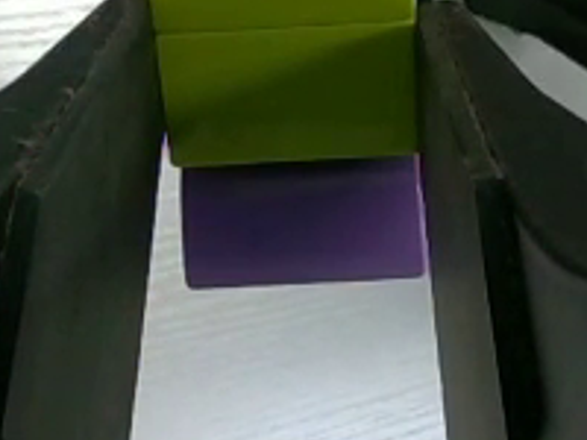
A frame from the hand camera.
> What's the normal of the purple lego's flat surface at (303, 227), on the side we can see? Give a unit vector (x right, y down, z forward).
x=-0.05, y=0.49, z=-0.87
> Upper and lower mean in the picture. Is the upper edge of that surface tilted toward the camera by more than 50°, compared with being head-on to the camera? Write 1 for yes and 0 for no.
0
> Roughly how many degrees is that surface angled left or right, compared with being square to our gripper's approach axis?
1° left
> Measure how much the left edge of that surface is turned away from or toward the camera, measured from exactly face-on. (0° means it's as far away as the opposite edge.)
3° away from the camera
